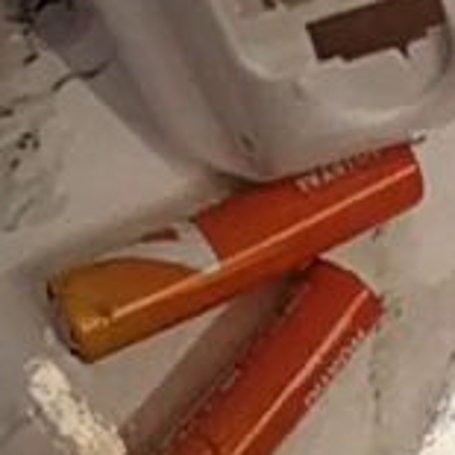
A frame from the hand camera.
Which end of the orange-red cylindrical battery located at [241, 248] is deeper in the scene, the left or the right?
The right end
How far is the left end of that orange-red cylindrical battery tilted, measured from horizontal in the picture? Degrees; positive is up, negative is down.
-25
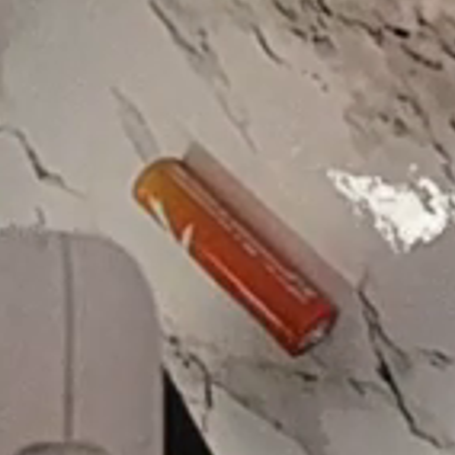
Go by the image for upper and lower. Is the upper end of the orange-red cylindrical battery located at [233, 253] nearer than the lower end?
No
